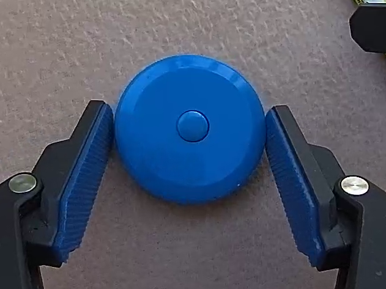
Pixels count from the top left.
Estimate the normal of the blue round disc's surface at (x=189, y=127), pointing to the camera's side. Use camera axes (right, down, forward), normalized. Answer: [0.09, -0.03, -1.00]
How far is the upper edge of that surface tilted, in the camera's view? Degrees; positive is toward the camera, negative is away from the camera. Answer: -5
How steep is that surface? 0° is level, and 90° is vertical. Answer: 4 degrees
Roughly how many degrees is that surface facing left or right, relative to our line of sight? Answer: right by 5 degrees
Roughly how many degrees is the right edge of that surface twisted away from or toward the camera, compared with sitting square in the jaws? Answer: away from the camera by 4 degrees
